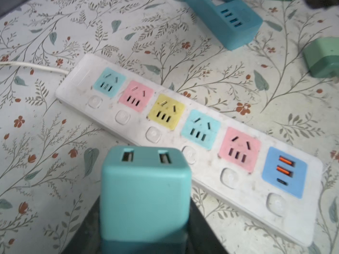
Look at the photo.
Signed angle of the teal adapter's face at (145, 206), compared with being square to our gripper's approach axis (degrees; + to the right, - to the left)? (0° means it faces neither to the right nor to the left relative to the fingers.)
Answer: -1
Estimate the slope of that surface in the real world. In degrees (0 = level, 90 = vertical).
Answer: 32°
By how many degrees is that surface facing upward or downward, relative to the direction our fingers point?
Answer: 20° up
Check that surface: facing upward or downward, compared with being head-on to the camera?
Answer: Down
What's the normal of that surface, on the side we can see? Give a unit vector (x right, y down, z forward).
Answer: [0.15, 0.21, -0.97]
